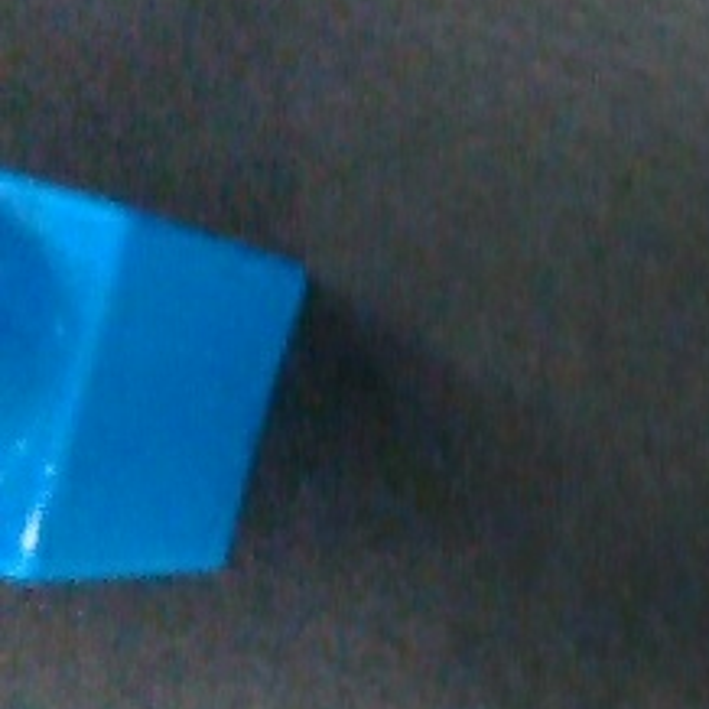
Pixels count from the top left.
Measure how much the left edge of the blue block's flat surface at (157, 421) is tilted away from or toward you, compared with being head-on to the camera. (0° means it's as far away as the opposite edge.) 64° toward
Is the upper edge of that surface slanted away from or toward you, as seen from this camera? toward
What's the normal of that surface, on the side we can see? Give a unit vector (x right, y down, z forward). [0.90, 0.24, -0.36]
